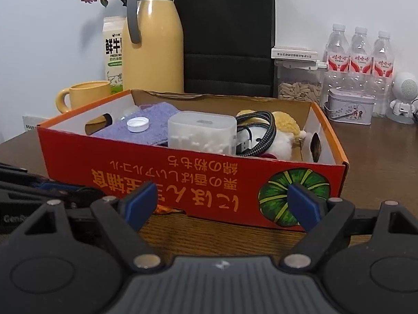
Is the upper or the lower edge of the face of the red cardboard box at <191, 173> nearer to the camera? upper
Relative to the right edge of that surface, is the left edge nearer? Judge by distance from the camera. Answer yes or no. no
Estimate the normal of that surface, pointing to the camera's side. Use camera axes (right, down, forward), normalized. (-0.26, 0.45, -0.86)
